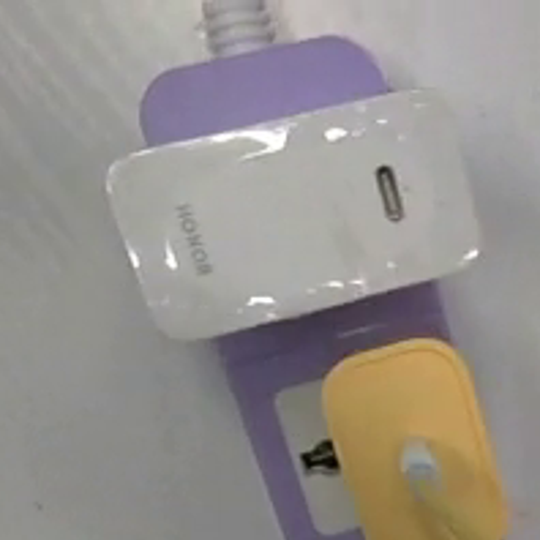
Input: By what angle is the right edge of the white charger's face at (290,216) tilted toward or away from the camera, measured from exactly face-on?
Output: 3 deg away
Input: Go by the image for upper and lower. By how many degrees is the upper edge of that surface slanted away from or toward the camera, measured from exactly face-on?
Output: 3 deg away
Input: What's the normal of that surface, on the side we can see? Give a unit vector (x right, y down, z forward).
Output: [0.03, 0.00, -1.00]
